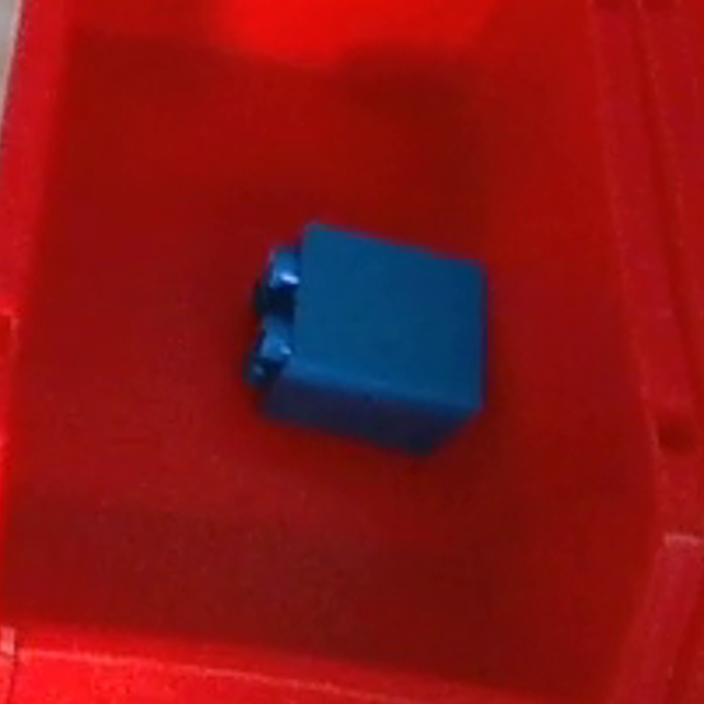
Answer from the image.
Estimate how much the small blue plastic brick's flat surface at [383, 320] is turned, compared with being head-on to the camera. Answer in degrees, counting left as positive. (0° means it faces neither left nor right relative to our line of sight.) -17
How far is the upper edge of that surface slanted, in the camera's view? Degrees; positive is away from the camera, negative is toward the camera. 20
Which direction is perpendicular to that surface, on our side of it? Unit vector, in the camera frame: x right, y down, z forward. [0.26, -0.31, -0.92]
